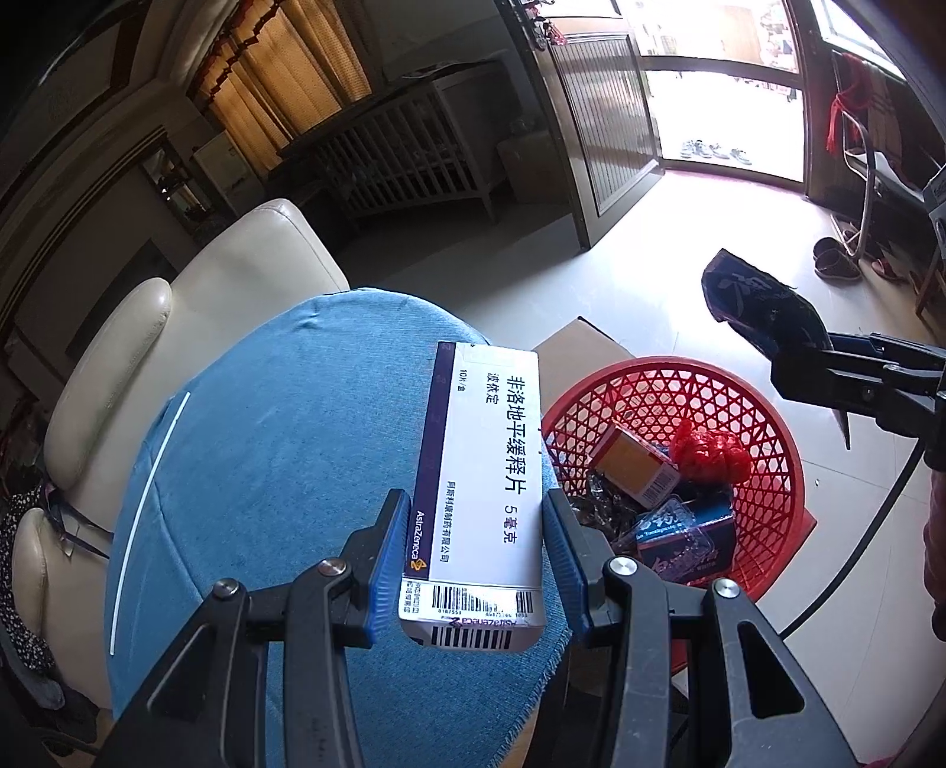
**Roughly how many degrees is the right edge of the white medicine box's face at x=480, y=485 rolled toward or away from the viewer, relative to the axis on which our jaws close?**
Away by 5 degrees

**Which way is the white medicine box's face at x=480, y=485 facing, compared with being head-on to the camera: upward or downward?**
Up

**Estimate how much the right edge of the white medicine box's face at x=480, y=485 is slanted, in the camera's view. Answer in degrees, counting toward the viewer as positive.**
-8

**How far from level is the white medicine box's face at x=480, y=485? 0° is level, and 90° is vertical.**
26 degrees

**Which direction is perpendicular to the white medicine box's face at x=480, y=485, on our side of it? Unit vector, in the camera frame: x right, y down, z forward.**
(0.11, -0.63, -0.77)

